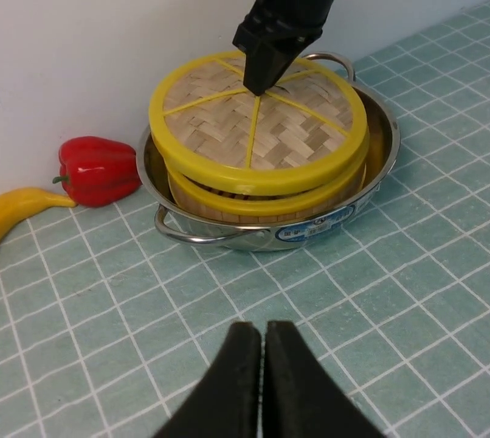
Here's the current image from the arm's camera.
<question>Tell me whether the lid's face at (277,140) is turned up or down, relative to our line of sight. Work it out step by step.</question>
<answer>Normal (right, down, forward): (0.09, -0.65, -0.76)
Result: Up</answer>
